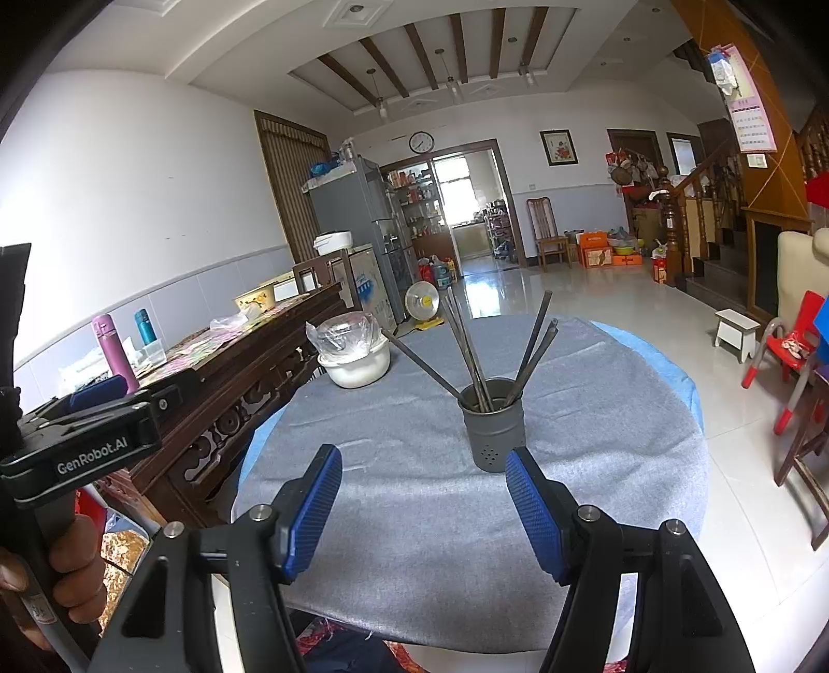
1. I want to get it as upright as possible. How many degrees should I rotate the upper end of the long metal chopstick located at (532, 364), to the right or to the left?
Turn it left by 30°
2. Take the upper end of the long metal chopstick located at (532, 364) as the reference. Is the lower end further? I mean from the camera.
Yes
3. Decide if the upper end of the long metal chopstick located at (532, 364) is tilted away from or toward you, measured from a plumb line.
Toward
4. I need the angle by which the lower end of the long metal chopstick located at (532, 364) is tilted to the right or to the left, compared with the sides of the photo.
Left by 32°
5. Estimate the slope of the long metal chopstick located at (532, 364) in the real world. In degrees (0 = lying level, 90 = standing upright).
55°
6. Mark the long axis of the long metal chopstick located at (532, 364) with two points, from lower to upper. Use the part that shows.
(504, 407) and (558, 320)
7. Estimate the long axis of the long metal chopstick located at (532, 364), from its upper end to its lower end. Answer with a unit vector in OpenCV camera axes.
(-0.14, 0.70, 0.70)
